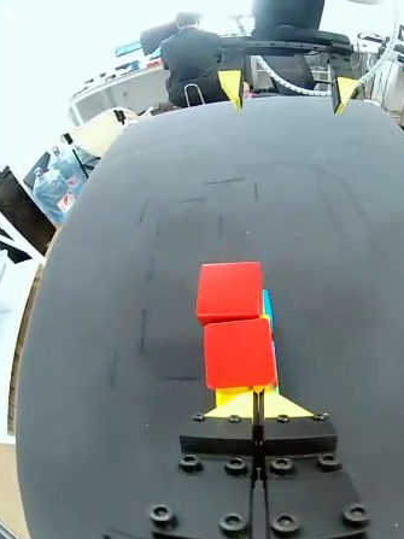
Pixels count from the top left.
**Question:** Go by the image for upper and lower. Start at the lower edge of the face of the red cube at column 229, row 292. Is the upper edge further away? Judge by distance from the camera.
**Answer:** Yes

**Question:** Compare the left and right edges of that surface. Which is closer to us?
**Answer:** Right

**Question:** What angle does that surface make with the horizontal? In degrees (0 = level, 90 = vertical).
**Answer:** 2 degrees

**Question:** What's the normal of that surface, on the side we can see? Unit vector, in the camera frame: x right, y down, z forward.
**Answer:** (-0.23, -0.53, -0.82)

